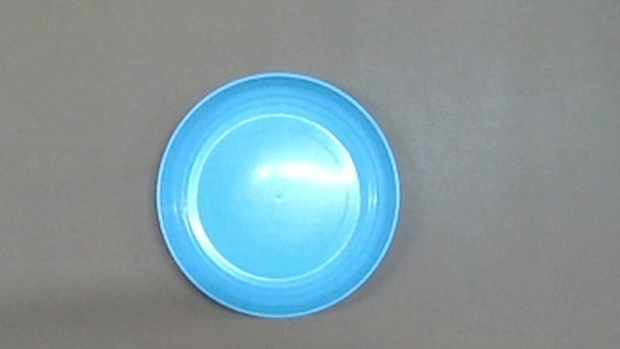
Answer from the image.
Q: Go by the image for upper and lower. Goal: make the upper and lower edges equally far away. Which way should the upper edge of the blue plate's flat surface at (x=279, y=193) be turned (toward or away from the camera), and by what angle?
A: Turn it 2 degrees toward the camera.
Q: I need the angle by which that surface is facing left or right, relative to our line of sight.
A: 0 degrees.
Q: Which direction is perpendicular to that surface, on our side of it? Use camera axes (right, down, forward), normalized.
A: [0.04, -0.06, -1.00]
